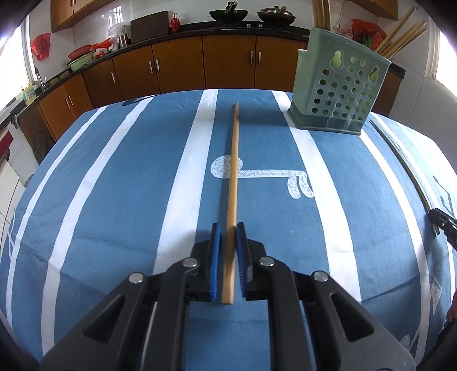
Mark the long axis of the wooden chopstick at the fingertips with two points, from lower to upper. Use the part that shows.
(227, 304) and (236, 103)
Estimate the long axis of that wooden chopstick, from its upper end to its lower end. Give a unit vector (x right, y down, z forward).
[-0.05, 0.77, -0.63]
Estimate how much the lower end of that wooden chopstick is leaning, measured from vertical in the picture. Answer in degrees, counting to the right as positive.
-3
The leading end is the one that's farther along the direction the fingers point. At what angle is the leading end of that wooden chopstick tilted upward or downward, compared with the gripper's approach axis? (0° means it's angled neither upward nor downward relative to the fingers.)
up by 36 deg
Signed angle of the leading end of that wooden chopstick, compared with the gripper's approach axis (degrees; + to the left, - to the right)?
-4
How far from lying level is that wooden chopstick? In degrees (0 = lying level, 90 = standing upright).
1 deg
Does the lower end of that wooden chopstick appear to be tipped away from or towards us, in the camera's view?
towards
